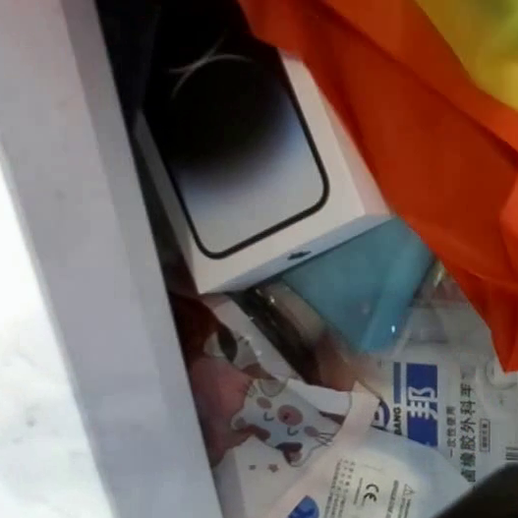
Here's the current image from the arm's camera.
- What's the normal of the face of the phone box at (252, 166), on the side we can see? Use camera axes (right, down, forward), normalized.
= x=-0.59, y=0.06, z=-0.80
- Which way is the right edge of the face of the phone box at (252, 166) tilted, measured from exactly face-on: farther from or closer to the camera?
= Closer to the camera
